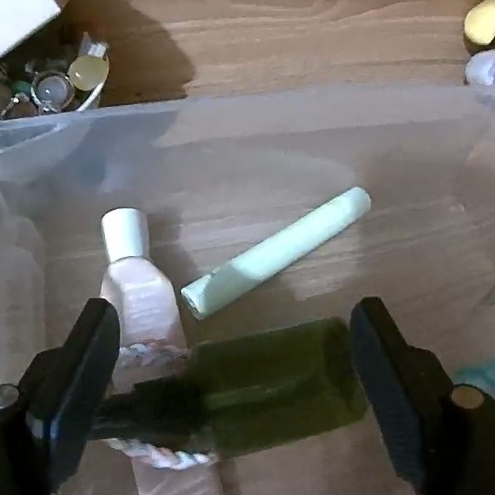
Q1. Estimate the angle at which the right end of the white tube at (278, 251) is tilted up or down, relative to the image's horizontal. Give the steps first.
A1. Ends: right (367, 193); left (188, 307)
Result: Up by 33°.

